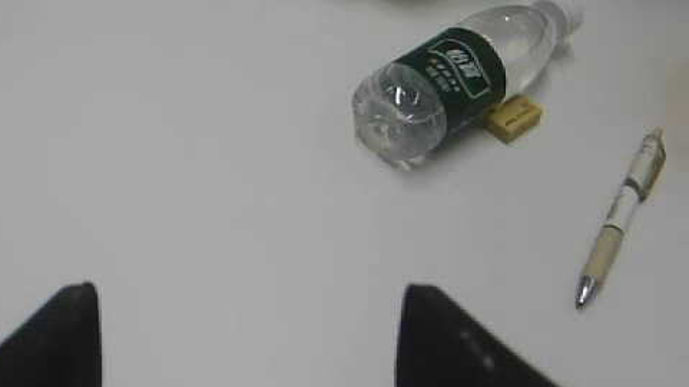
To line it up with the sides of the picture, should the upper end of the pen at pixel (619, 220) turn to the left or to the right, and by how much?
turn it to the left by 26°
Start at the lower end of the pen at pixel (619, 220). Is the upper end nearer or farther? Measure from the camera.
farther
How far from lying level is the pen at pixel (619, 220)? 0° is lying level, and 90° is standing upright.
1°
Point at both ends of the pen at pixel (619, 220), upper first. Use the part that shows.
(664, 129) and (576, 307)
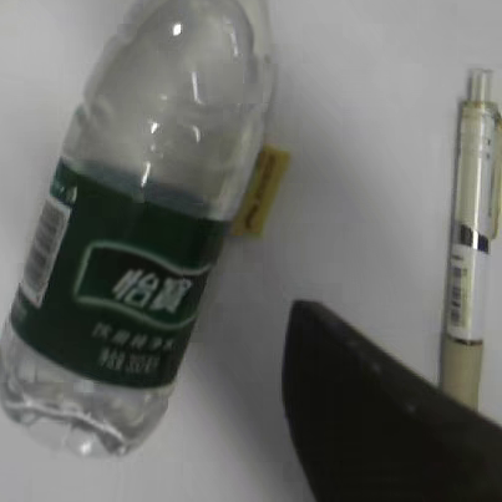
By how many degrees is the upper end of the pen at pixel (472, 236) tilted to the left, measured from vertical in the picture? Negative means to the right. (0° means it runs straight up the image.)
-5
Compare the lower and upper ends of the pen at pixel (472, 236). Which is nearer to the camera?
the upper end
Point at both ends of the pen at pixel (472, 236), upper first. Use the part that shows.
(487, 70) and (455, 404)
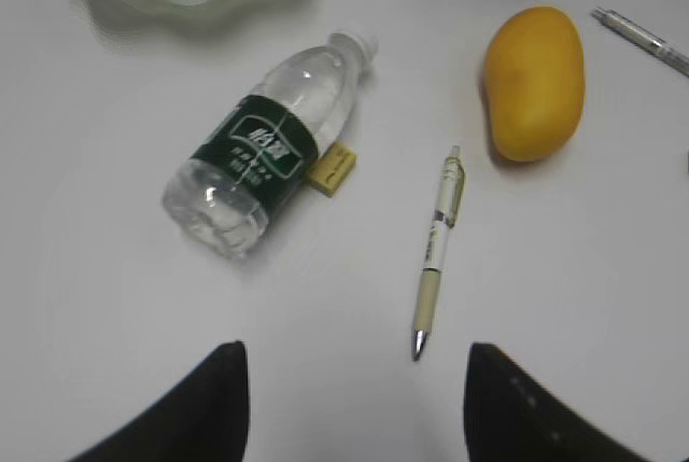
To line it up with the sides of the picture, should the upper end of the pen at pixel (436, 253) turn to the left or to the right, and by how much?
turn it to the left by 12°
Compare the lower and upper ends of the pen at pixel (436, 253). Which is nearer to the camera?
the lower end
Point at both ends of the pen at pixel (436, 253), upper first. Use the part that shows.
(460, 146) and (413, 360)
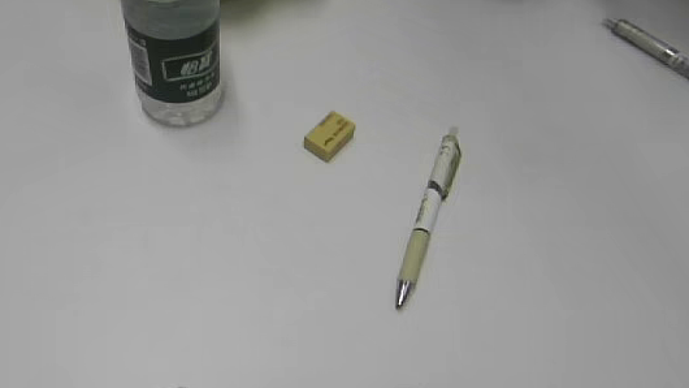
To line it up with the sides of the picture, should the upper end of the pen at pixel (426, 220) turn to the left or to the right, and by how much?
turn it to the left by 19°
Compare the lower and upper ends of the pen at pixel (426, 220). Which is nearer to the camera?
the lower end
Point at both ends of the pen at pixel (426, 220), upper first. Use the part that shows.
(458, 128) and (397, 308)
